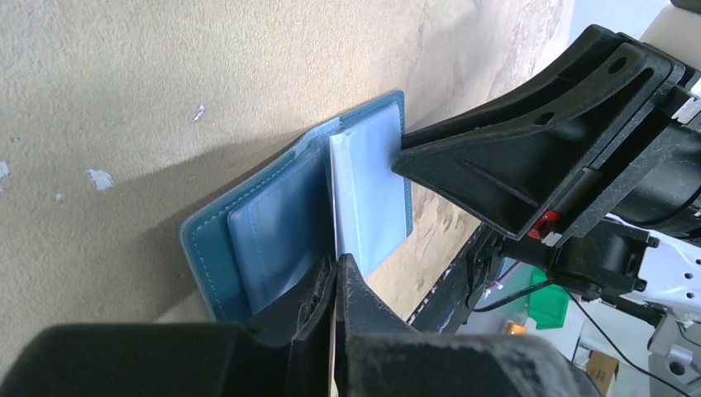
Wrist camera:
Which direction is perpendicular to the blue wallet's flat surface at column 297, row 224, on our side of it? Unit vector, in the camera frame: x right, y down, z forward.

(0.76, 0.22, -0.61)

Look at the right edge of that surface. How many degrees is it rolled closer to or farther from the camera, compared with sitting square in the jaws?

farther by 50°

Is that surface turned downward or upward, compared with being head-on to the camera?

down

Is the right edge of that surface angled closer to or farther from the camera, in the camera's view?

farther

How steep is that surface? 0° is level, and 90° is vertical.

3°

